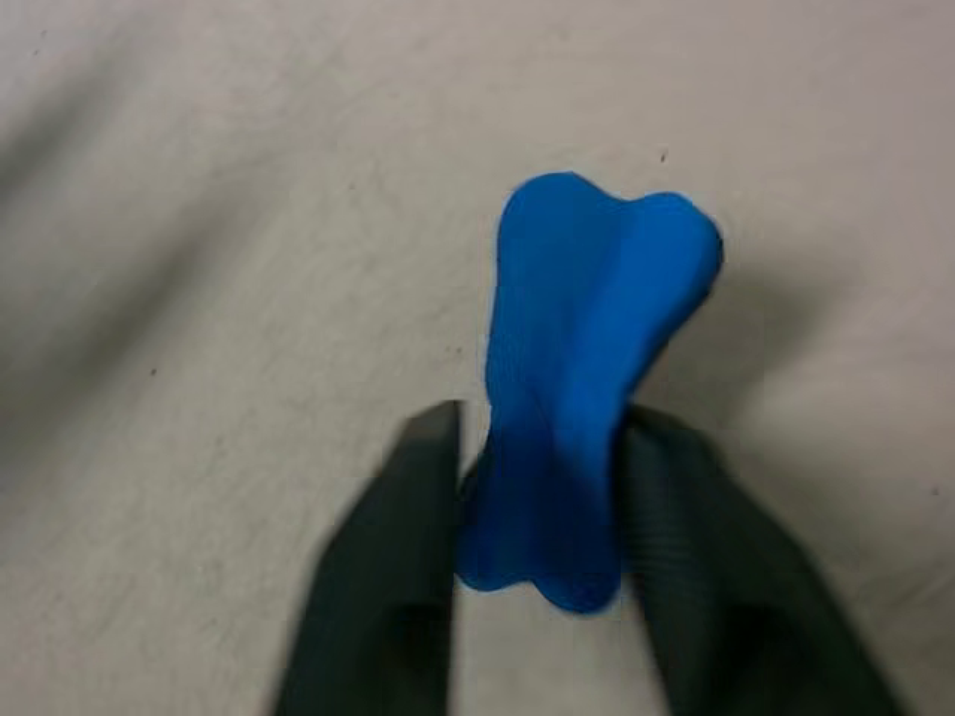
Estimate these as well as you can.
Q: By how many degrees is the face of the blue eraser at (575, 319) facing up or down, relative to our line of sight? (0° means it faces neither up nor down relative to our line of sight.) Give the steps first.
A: Normal (right, down, forward): x=-0.23, y=-0.13, z=-0.96
Result: Up by 11 degrees.
